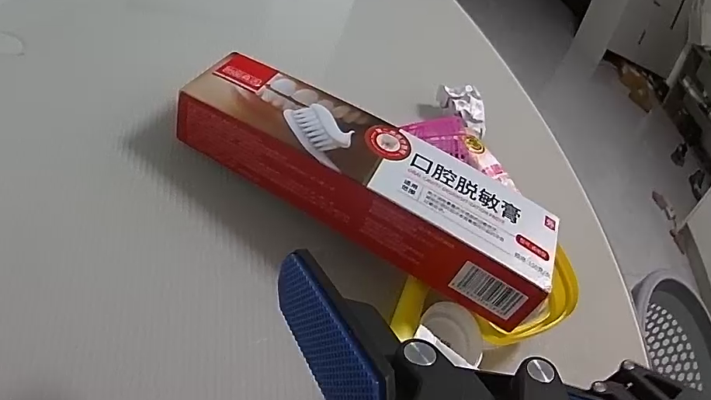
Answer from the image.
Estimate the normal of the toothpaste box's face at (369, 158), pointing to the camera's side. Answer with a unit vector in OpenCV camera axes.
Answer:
[0.28, -0.64, -0.72]
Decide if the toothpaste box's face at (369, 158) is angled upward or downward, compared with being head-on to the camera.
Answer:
up
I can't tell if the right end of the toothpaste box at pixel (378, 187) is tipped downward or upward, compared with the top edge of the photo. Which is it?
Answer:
down
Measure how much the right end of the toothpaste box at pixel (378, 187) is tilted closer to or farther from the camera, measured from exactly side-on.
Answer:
closer by 5°
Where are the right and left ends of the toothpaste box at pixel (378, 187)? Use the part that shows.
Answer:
(555, 308) and (187, 75)
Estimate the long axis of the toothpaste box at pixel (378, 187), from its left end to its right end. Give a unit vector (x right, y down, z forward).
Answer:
[0.85, 0.53, -0.09]
